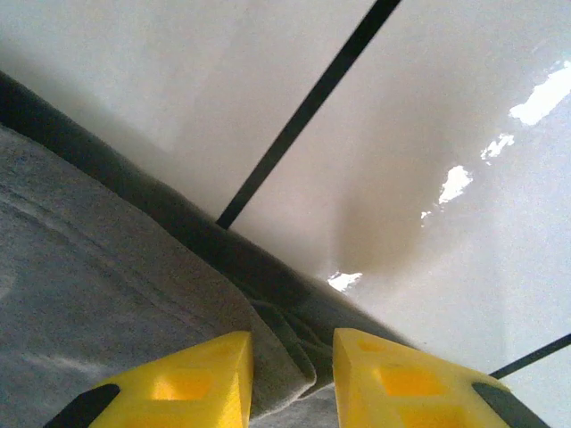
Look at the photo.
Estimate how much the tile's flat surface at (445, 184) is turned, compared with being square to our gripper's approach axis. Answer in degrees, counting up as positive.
-4
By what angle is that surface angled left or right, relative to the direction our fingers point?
9 deg left
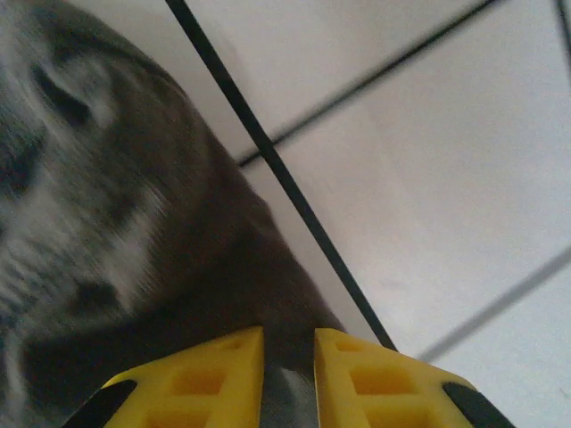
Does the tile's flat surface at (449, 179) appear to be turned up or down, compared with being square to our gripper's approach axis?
up
